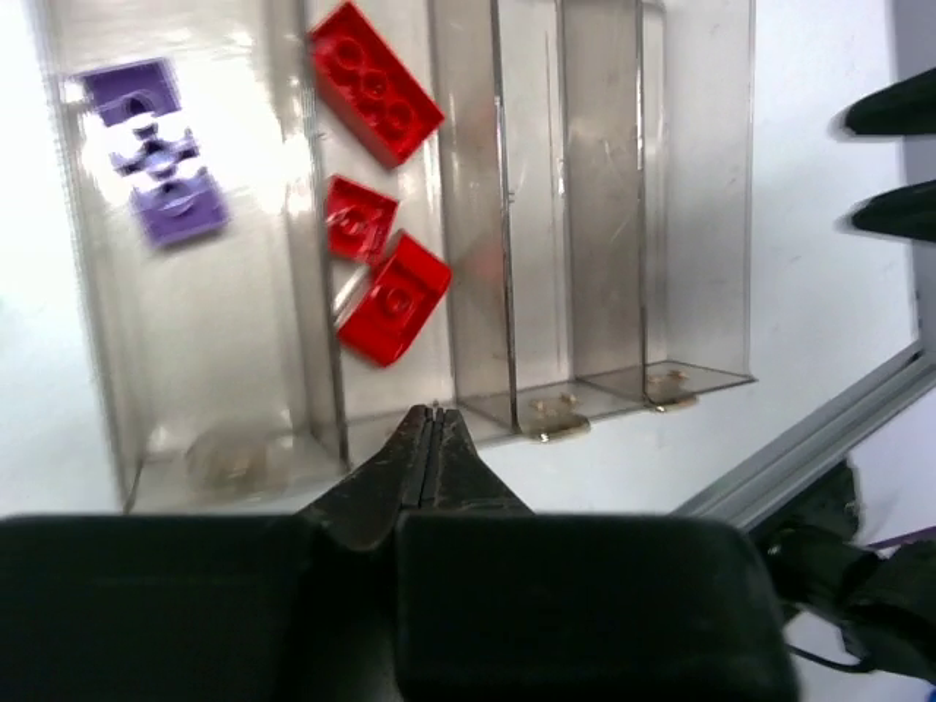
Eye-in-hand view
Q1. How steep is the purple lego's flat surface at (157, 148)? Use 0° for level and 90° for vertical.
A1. 1 degree

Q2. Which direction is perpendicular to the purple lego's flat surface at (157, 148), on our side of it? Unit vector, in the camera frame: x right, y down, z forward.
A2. [0.46, 0.15, -0.87]

